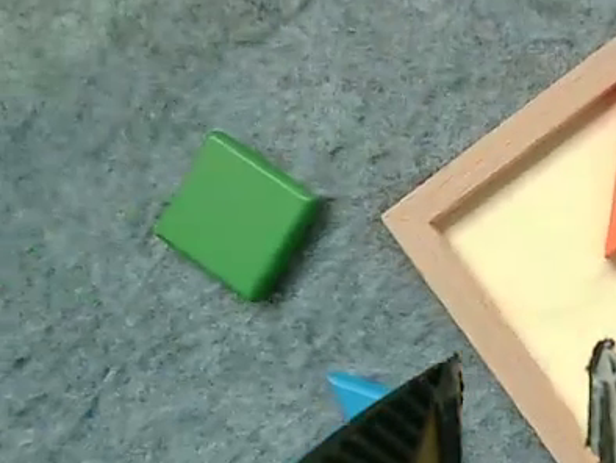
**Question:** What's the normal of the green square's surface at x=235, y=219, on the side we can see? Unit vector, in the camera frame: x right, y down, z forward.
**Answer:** x=-0.37, y=-0.03, z=-0.93

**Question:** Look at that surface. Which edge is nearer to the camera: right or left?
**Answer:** right

